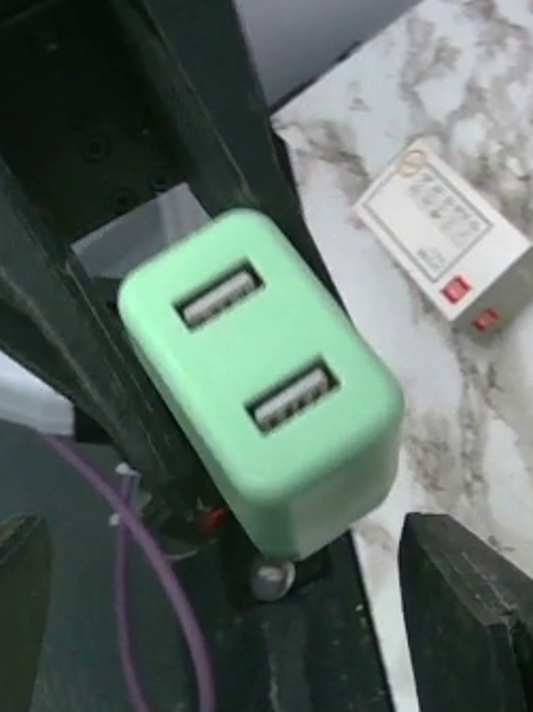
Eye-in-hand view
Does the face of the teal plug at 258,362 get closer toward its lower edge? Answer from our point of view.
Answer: Yes.
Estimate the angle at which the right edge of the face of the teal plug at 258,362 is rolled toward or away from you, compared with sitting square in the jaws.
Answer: 4 degrees toward.
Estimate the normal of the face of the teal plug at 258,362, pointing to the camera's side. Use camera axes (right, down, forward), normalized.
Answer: x=-0.06, y=-0.40, z=-0.92
